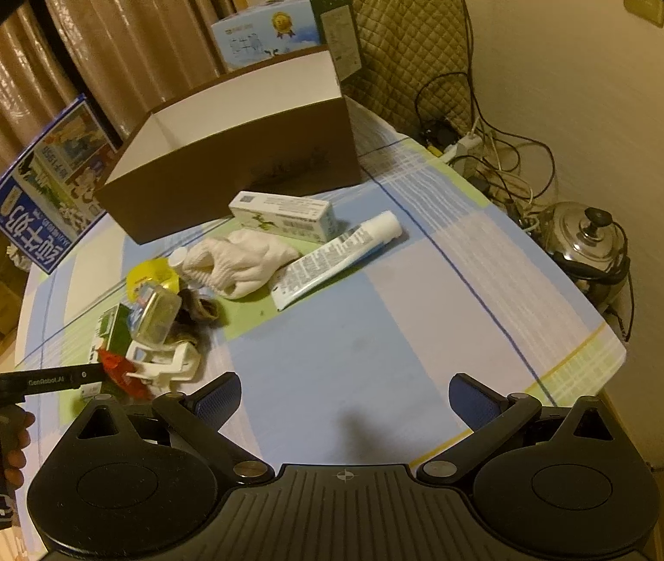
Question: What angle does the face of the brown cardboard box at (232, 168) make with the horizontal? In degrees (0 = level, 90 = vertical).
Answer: 88°

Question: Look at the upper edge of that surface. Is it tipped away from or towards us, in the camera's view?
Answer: Towards

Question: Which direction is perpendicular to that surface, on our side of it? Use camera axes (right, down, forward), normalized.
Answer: (0.08, 0.83, -0.55)

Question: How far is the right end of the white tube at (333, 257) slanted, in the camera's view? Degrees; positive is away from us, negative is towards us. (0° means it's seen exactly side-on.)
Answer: -6

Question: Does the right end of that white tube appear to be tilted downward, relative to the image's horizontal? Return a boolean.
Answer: False

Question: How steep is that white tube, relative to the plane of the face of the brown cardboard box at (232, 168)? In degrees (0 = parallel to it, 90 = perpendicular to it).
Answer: 16°

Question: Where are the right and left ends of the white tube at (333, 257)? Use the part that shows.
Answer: (397, 219) and (269, 296)

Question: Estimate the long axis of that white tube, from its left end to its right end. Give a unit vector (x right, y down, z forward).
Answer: (0.85, -0.50, -0.13)

